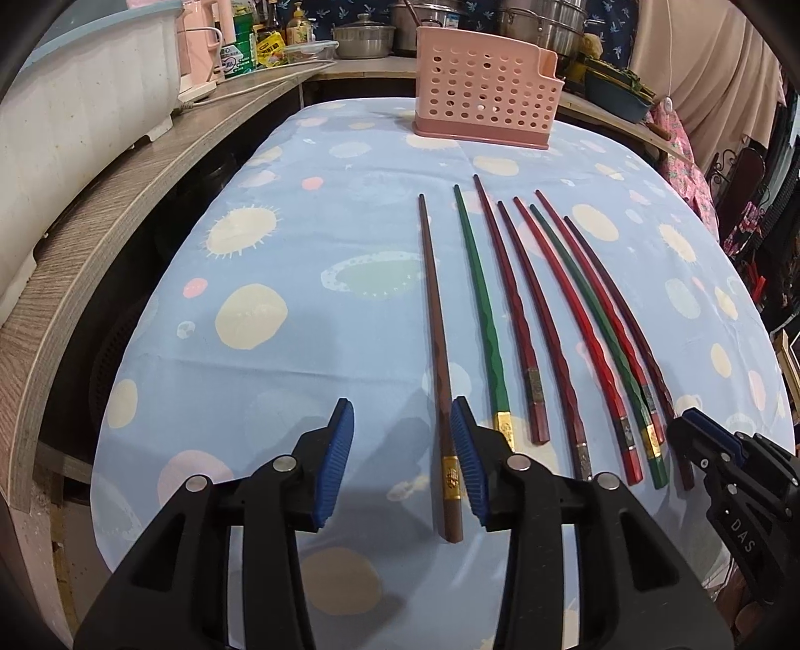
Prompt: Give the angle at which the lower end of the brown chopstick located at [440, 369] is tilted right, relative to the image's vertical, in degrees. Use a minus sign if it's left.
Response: 5

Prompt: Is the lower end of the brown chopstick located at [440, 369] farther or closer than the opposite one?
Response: Closer.

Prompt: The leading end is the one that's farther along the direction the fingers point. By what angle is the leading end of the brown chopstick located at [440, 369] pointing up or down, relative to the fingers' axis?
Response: Up by 41°.

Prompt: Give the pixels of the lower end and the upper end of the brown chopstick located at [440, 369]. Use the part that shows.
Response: [452, 543] and [420, 194]

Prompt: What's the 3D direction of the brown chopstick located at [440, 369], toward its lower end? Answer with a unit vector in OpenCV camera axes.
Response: x=0.02, y=0.83, z=-0.55

